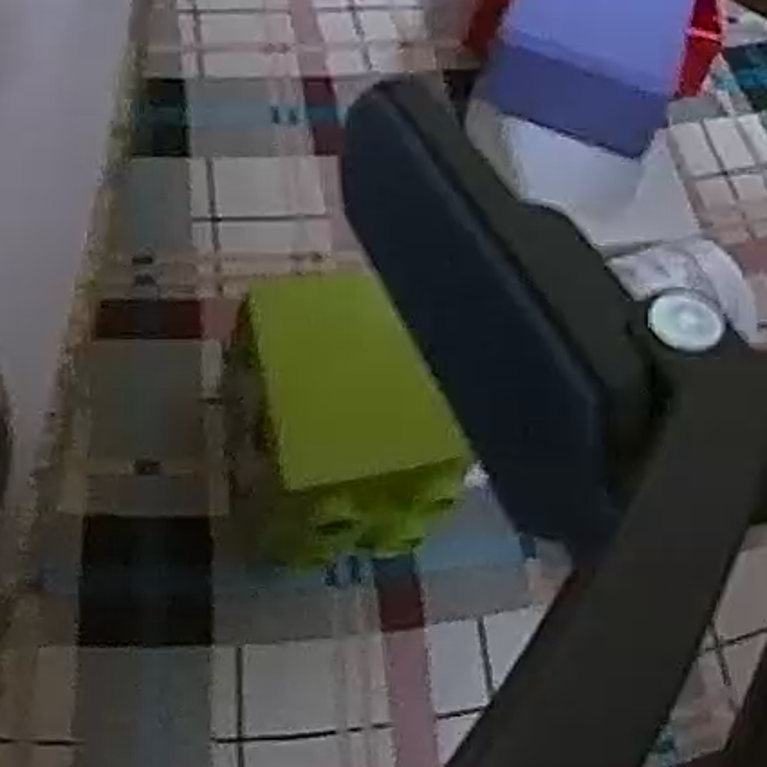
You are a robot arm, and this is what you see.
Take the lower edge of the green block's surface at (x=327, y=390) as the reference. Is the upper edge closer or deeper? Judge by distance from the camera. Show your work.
Normal (right, down, forward): [0.23, -0.50, -0.84]
Result: Deeper

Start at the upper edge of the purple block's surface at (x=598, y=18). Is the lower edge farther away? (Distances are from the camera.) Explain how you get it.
Normal (right, down, forward): [0.23, -0.49, -0.84]
Result: No

